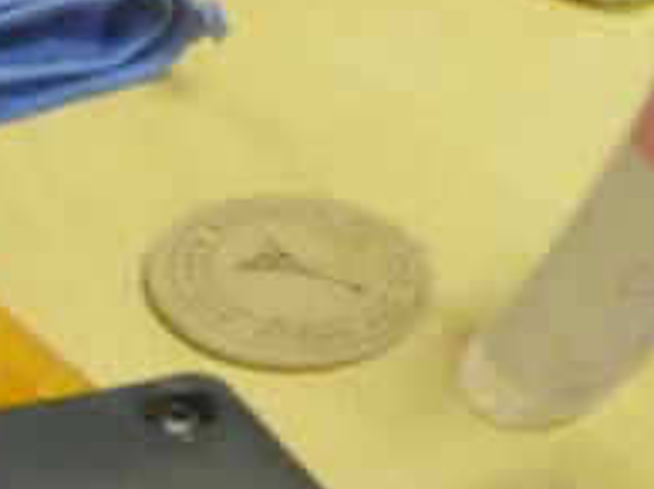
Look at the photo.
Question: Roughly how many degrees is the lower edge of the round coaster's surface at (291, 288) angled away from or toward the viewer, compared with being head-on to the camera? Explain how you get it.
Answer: Normal (right, down, forward): x=0.28, y=-0.73, z=-0.62
Result: 46° toward

